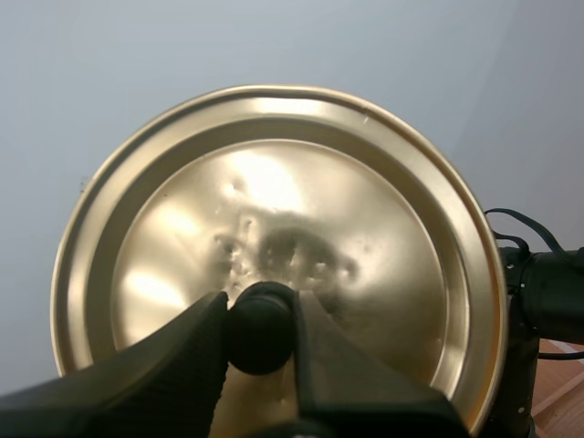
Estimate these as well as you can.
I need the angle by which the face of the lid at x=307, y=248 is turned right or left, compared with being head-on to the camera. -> 3° left
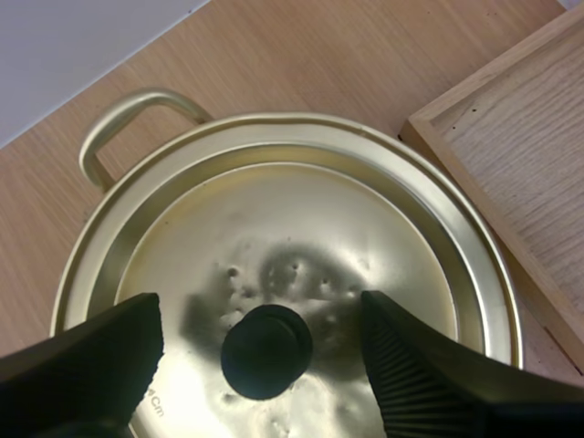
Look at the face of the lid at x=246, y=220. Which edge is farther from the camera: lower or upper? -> The upper edge
